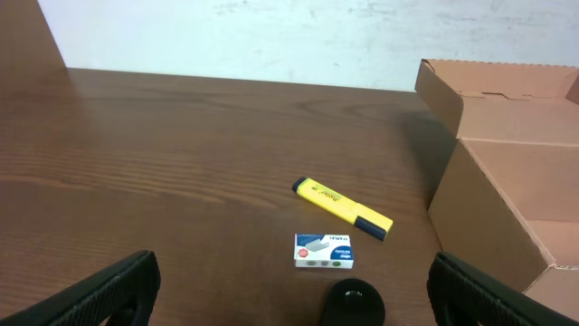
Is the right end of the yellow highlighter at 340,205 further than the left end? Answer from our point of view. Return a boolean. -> False
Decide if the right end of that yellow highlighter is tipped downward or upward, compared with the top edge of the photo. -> Down.
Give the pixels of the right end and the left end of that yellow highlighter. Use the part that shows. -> 388,231 and 295,181
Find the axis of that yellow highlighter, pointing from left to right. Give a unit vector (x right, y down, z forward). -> [0.79, 0.39, -0.48]
